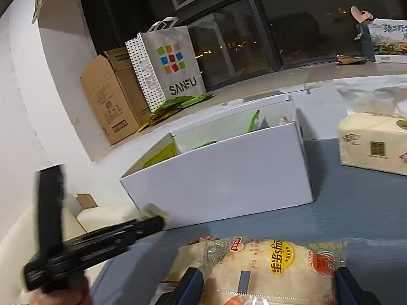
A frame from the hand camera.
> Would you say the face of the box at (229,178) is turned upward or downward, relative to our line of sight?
down
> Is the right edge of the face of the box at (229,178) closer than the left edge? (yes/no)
yes
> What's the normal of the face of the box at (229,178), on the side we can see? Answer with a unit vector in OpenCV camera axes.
x=-0.30, y=0.44, z=-0.85
